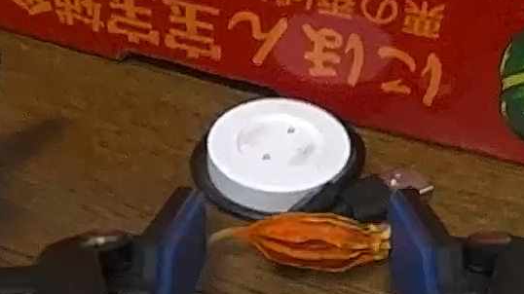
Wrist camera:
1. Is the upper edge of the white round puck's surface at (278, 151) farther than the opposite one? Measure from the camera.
Yes
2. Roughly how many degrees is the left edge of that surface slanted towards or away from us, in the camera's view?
1° towards us
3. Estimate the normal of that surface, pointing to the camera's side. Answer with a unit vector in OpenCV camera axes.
[0.00, -0.73, -0.68]
